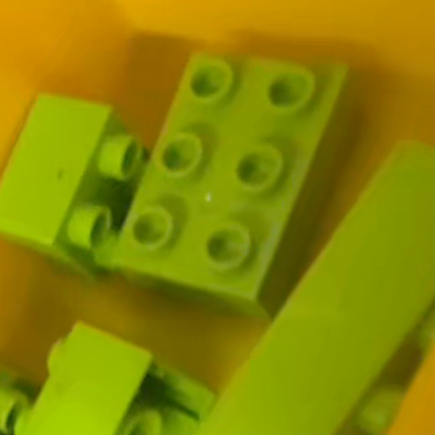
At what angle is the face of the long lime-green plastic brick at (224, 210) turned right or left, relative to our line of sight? 15° left.
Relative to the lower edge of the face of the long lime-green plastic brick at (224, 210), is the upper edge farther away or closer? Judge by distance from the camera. Farther away.
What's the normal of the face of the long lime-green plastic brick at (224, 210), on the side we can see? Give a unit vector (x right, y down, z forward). (-0.25, -0.33, -0.91)
